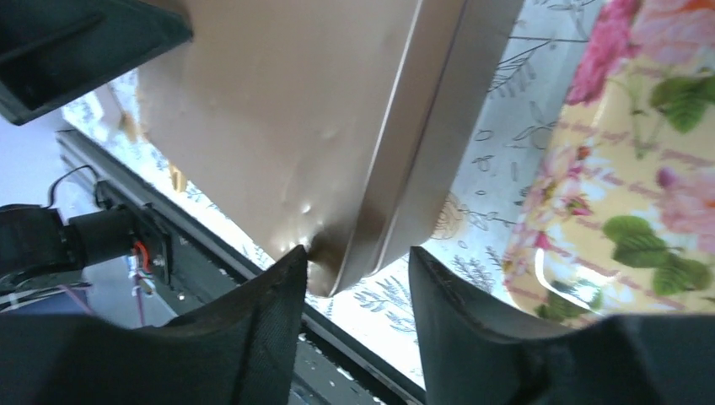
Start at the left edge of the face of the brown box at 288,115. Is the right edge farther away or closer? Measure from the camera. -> closer
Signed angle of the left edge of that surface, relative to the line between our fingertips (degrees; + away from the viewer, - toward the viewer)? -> 39
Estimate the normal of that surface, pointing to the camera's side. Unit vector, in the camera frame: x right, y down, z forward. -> x=-0.64, y=0.19, z=-0.74
